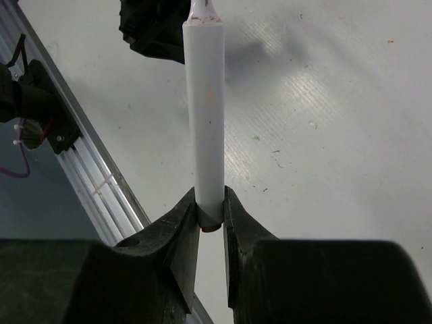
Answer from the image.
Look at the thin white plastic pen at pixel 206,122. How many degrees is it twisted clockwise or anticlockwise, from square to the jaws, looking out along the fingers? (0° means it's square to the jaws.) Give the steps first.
Ends: upper 201,0; lower 212,231
Axis, lower to upper (right, down, forward): (-0.02, -0.80, -0.59)
Fingers: (0.02, -0.77, 0.64)
Result: 0 degrees.
